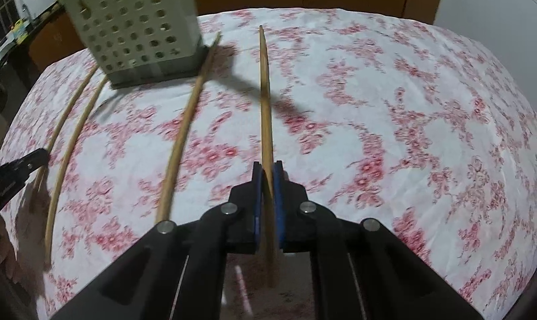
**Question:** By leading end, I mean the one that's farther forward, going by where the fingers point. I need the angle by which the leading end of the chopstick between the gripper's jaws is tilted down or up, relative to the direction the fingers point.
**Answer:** Up by 36°

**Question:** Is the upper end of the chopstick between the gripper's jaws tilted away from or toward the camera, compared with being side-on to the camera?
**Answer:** Away

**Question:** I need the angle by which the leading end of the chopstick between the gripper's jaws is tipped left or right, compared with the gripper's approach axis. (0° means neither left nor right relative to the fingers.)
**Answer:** Left by 2°

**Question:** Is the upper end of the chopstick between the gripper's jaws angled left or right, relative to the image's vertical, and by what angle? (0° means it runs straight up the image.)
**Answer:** Left by 2°

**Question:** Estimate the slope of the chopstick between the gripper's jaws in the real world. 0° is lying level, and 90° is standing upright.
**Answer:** 0°

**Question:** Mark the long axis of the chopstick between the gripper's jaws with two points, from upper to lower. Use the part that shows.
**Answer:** x=263, y=25 and x=272, y=287

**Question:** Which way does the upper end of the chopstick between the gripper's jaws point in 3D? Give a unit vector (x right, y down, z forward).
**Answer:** (-0.03, -0.89, 0.46)

